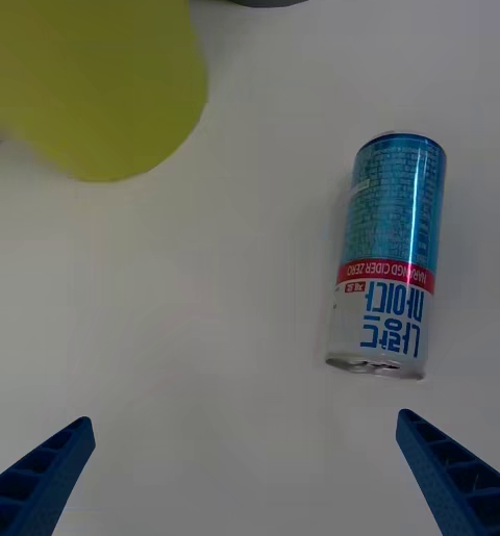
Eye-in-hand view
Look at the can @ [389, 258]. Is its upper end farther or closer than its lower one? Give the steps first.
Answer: Ends: upper [404, 132]; lower [375, 374]
Axis, lower to upper (right, down, forward): (0.20, -0.92, 0.34)
Result: Farther.
